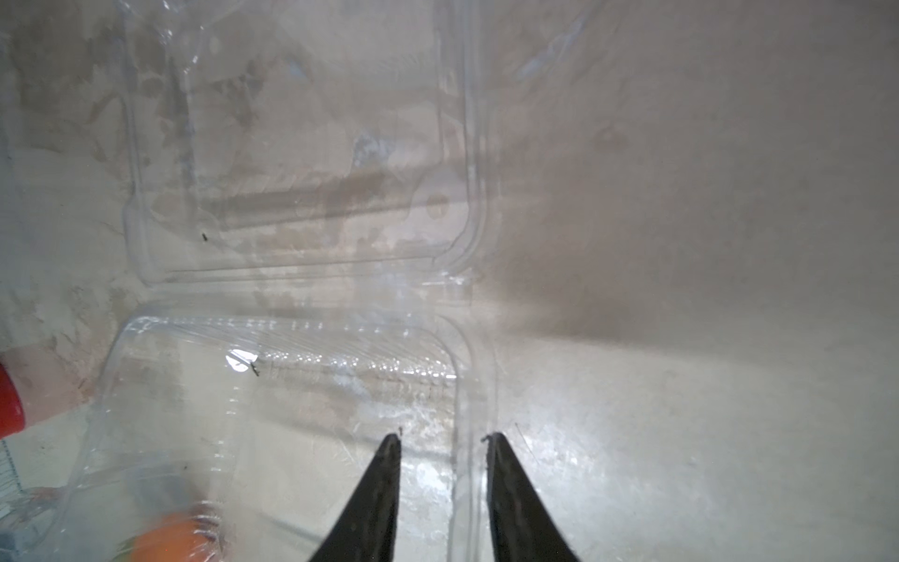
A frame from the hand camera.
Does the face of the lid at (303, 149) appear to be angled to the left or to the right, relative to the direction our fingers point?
left
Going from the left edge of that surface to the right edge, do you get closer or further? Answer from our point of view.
closer
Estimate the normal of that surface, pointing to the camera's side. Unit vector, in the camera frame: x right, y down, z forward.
(-0.35, 0.22, -0.91)
